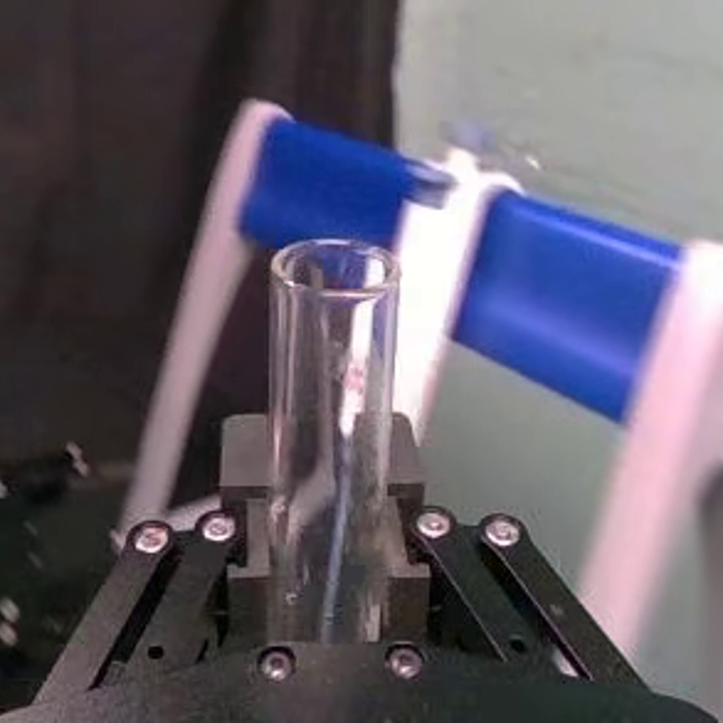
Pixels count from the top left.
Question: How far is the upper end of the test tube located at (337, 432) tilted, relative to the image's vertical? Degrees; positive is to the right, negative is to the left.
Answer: 5

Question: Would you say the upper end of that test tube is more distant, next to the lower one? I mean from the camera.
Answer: No.

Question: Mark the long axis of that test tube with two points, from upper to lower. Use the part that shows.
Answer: (355, 241) and (317, 643)

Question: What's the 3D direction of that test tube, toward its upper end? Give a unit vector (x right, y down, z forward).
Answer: (0.10, -0.94, -0.32)

